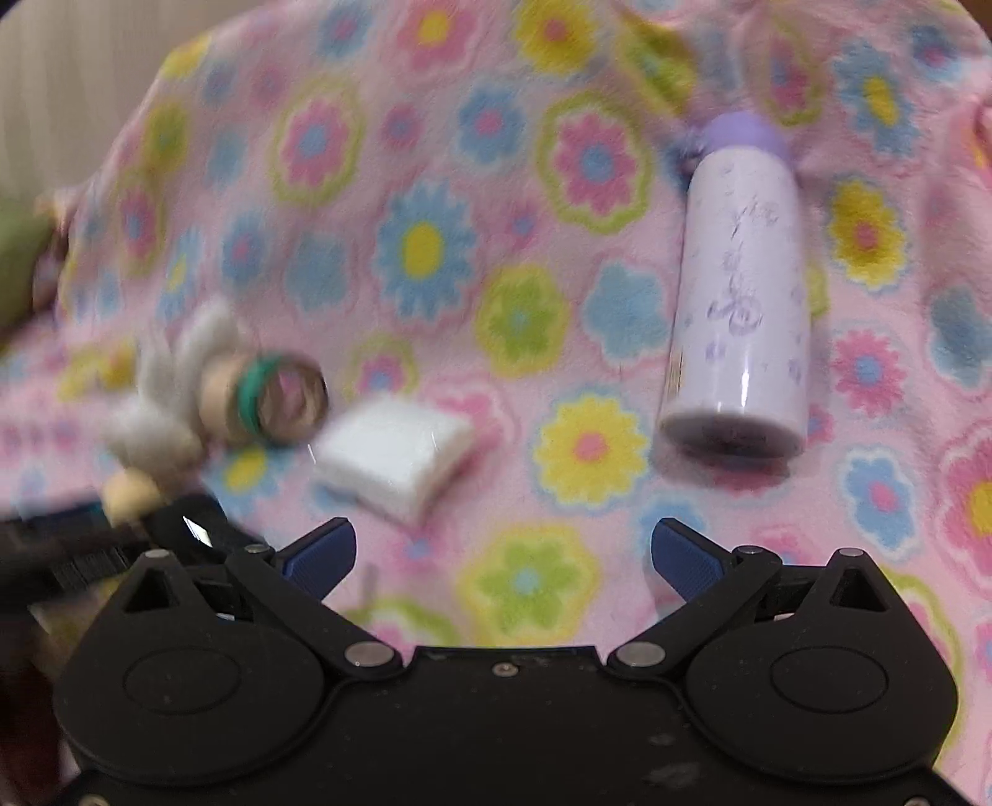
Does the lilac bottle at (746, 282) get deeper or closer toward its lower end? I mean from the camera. closer
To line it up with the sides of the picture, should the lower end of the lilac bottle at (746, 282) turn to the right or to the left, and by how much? turn it 3 degrees right
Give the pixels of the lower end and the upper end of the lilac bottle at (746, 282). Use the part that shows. (726, 453) and (744, 111)
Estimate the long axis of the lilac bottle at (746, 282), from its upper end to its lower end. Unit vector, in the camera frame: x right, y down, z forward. x=-0.30, y=0.91, z=-0.27
